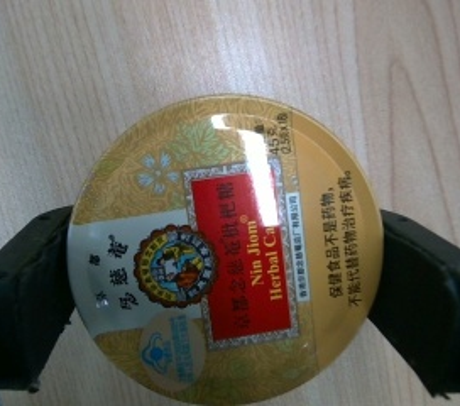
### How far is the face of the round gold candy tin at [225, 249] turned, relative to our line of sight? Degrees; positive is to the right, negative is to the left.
7

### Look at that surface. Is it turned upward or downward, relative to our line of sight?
downward

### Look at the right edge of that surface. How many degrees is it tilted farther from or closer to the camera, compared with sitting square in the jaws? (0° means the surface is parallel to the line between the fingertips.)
0 degrees

